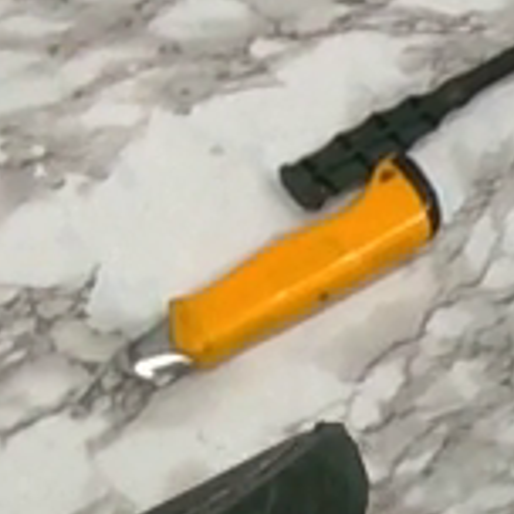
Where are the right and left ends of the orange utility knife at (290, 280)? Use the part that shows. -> (436, 194) and (134, 371)
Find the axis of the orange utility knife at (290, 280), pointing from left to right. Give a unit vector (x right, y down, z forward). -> (0.80, -0.49, 0.34)
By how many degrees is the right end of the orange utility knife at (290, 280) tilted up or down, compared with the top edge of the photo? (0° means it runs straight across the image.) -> 30 deg up
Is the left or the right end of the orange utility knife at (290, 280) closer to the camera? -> left
